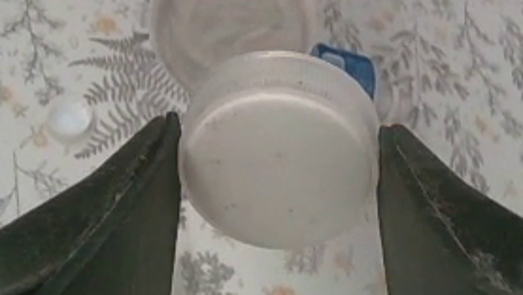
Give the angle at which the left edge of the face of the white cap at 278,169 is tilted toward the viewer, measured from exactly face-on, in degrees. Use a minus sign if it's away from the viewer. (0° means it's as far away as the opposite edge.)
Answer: -2
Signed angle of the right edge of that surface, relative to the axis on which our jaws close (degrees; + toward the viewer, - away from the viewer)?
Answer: 1
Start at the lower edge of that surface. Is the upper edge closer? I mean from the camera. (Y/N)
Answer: Y
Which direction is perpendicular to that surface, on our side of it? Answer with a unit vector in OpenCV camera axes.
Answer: x=-0.05, y=0.53, z=-0.85
